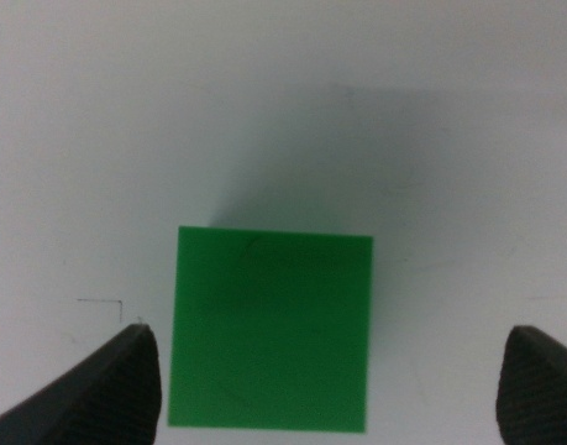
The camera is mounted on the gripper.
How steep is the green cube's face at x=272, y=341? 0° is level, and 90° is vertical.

1°

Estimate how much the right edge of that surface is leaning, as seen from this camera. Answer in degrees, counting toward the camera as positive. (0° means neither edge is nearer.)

-3

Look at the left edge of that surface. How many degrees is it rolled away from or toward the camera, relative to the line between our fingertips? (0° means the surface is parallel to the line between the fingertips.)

toward by 5°

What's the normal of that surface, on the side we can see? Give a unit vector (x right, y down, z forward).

x=0.07, y=0.00, z=-1.00

